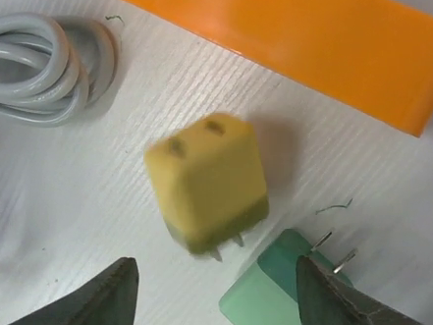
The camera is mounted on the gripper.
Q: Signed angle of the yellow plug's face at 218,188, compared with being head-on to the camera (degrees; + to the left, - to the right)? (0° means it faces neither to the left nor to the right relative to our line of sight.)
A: -26
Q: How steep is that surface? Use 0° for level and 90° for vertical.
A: 47°
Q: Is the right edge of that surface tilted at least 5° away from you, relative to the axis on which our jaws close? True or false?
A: True
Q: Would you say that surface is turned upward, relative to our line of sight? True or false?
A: False
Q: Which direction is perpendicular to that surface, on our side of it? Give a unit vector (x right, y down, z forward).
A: [0.42, 0.24, -0.88]
